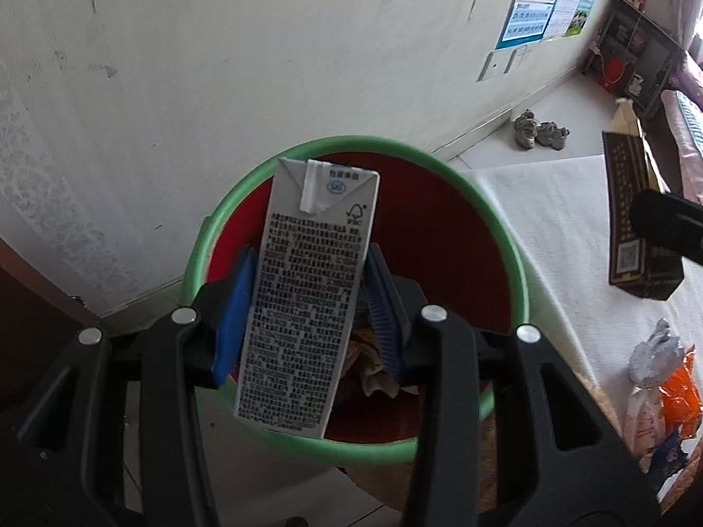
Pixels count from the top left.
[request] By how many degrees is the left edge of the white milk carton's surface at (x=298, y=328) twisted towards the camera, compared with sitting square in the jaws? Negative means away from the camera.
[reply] -6
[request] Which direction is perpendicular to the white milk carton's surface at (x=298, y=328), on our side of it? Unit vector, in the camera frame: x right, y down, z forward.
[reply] (0.04, 0.06, -1.00)
